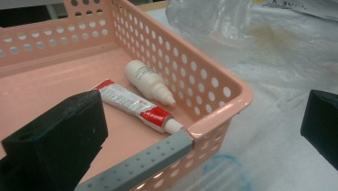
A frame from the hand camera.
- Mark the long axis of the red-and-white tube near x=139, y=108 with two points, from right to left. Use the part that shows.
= x=179, y=130 and x=95, y=84
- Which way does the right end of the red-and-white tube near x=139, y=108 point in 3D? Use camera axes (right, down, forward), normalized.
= [0.77, 0.37, -0.52]
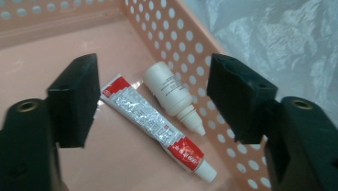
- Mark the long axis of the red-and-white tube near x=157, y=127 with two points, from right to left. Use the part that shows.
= x=213, y=178 and x=108, y=82
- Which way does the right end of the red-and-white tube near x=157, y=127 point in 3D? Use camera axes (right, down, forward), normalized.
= [0.76, 0.64, -0.13]
